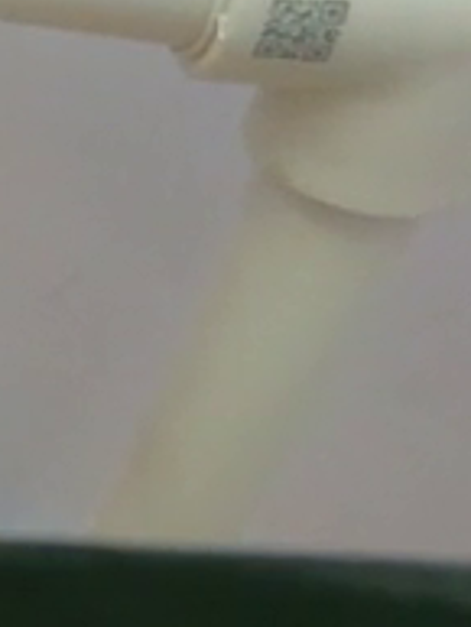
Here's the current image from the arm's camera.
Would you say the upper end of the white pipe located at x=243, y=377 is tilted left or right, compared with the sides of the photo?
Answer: right
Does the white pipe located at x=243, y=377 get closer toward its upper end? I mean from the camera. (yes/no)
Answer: yes
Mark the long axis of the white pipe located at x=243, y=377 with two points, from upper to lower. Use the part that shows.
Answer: x=340, y=194 and x=148, y=555
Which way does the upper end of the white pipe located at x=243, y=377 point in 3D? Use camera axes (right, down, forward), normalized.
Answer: (0.34, -0.75, -0.57)
